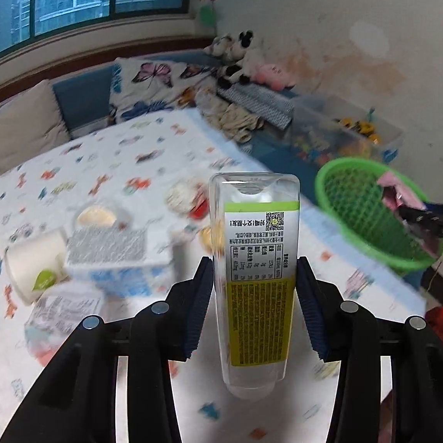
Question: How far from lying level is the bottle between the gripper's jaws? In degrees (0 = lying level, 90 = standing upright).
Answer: 51 degrees.

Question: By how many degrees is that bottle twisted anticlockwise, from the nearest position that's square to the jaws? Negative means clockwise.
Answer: 0

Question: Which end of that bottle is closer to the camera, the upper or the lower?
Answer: The upper end.

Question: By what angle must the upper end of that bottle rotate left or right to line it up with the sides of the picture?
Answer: 0 degrees.

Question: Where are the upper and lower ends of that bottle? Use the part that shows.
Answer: column 254, row 172 and column 253, row 399

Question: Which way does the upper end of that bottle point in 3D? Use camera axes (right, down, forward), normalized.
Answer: [-0.01, -0.99, -0.15]

